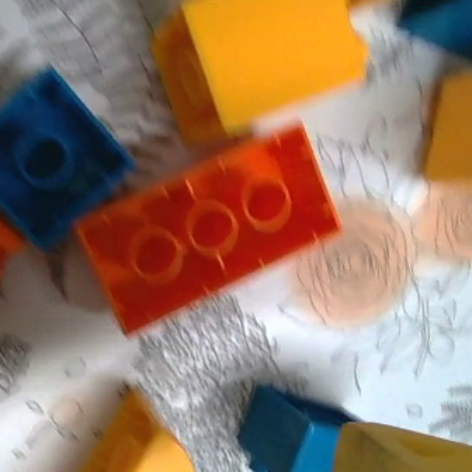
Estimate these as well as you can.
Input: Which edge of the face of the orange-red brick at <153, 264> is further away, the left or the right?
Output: the right edge
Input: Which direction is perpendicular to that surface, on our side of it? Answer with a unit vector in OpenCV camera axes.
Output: [0.39, -0.01, -0.92]
